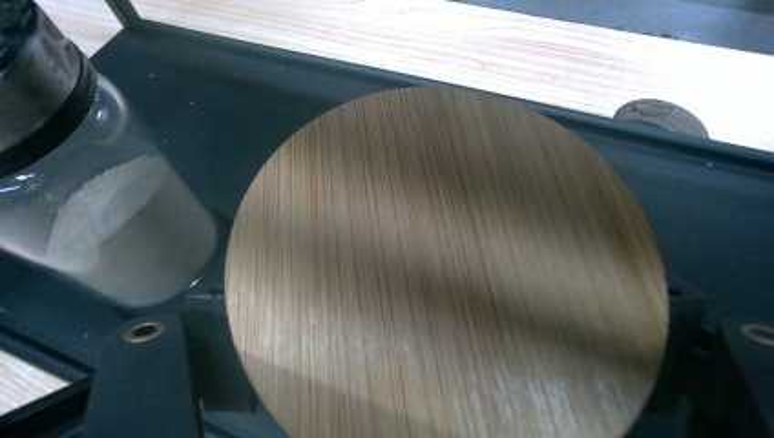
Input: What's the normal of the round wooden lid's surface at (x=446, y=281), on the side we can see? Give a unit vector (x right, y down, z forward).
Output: [-0.03, -0.39, -0.92]
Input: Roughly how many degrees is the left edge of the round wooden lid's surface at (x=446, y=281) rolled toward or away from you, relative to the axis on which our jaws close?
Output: Away by 2°
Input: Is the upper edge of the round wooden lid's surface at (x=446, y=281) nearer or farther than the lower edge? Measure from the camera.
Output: Farther
